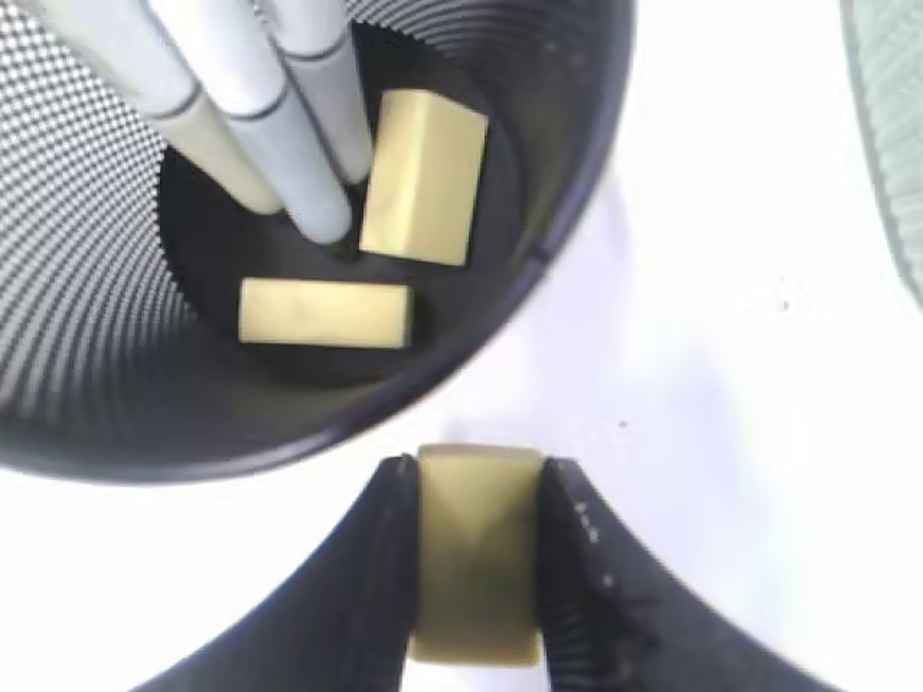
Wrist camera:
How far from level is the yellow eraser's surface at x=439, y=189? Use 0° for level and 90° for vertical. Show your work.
Normal (right, down, forward): [0.72, 0.18, -0.67]
Up: [-0.01, 0.03, -1.00]
Result: 48 degrees
